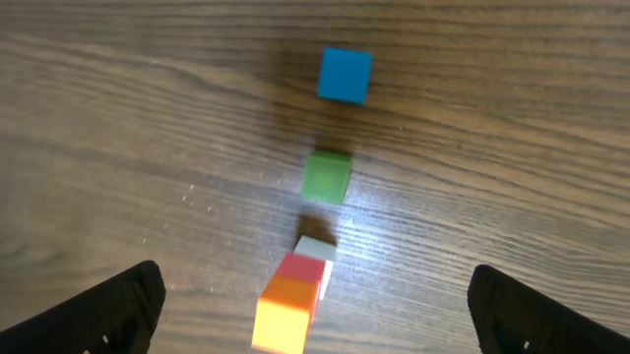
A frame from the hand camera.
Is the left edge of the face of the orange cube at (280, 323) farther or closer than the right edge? farther
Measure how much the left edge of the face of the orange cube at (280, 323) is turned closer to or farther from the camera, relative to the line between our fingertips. farther by 15°
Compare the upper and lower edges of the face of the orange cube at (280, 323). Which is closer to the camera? upper
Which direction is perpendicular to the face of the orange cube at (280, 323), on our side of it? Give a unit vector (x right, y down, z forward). [-0.26, 0.12, -0.96]
